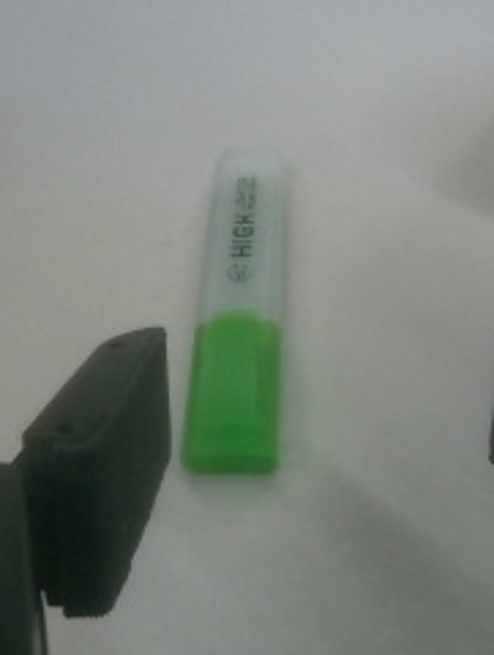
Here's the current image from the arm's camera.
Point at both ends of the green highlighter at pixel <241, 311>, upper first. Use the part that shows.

<256, 148> and <227, 472>

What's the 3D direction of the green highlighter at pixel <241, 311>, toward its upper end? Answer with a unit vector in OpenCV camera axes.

[0.06, -0.80, 0.60]

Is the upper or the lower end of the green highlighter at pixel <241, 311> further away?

Upper

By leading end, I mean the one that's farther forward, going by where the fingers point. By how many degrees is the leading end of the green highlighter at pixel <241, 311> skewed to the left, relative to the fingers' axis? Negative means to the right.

-2

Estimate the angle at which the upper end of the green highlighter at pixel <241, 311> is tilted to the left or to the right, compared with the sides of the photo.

5° right

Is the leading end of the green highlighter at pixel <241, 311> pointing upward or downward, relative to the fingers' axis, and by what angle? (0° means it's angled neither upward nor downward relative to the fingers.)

35° up

